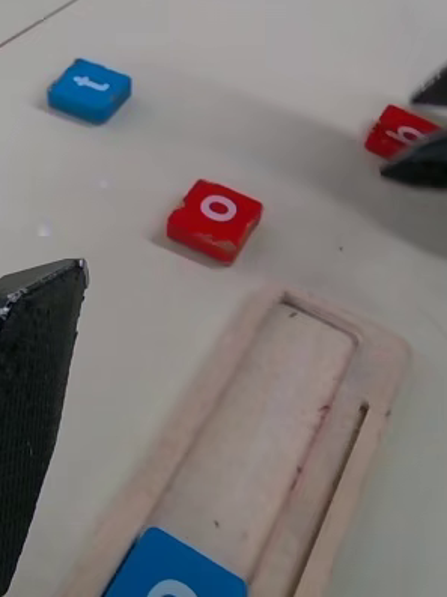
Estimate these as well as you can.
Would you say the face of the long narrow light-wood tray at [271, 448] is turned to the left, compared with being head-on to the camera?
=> No.
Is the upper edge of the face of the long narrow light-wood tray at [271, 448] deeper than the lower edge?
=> Yes.
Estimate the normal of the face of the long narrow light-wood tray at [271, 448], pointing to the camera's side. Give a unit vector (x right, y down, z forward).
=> [0.11, -0.60, -0.79]
